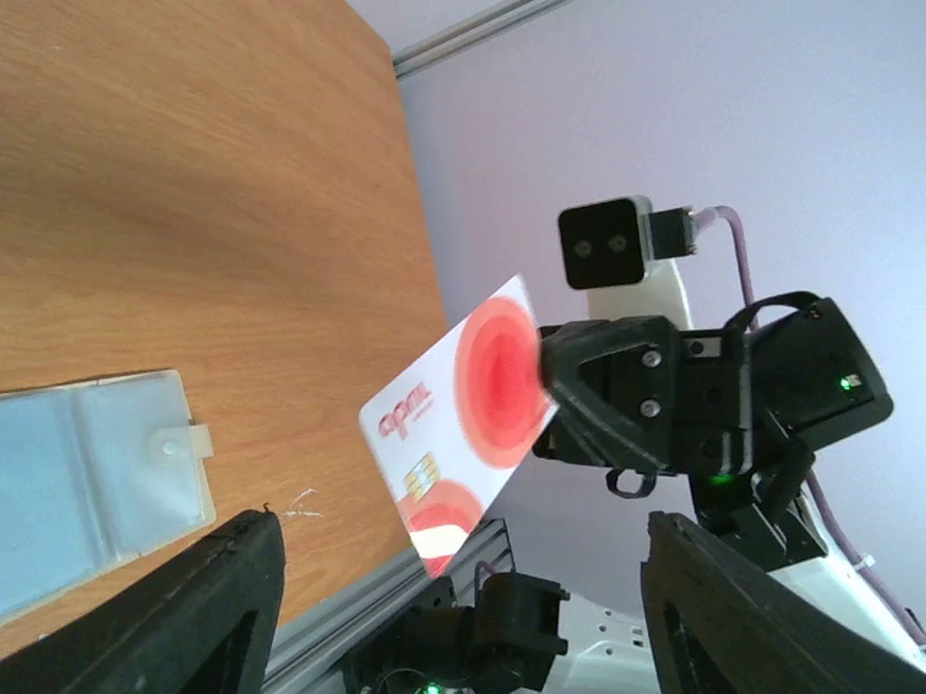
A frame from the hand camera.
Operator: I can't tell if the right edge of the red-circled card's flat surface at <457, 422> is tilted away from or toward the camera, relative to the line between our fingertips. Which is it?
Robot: Away
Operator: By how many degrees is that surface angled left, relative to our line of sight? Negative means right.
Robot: -51
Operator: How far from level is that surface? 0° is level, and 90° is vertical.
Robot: 19°
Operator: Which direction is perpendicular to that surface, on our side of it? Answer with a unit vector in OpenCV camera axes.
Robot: (0.78, -0.06, -0.62)
